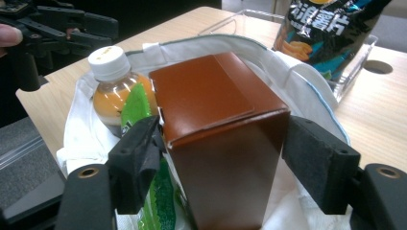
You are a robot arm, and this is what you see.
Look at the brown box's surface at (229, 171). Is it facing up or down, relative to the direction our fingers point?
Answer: Down.
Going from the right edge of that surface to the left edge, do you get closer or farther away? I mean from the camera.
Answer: Closer.
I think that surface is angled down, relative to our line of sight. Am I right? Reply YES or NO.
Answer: YES
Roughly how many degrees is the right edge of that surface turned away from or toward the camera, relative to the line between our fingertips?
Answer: 17° away.
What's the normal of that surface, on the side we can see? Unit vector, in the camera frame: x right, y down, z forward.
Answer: (0.29, 0.58, -0.76)
